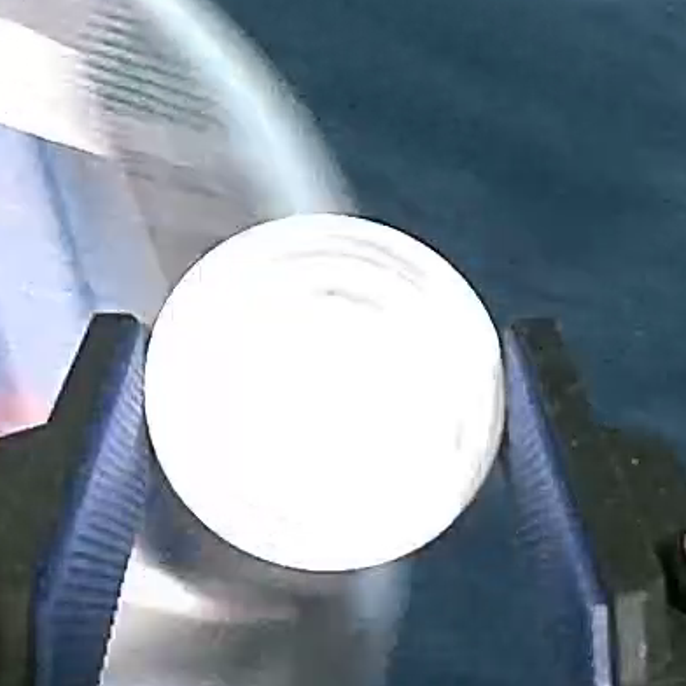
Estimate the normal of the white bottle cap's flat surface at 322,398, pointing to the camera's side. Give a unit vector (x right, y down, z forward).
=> [0.10, -0.24, -0.97]
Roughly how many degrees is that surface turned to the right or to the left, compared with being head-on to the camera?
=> Right by 5 degrees
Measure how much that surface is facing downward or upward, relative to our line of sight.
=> Up by 11 degrees
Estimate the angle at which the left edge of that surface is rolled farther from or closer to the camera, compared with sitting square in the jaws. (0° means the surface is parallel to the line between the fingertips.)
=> Closer by 4 degrees
